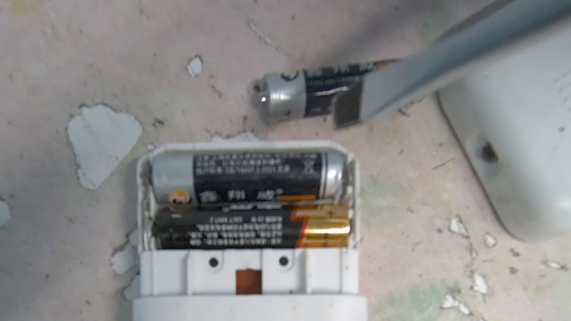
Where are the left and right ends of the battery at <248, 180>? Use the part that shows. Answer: <152, 186> and <345, 174>
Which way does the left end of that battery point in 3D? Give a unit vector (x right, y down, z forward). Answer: [-0.99, 0.04, -0.10]
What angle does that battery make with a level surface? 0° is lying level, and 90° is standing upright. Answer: 4 deg
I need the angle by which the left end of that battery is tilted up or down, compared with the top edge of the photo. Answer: 4 deg down
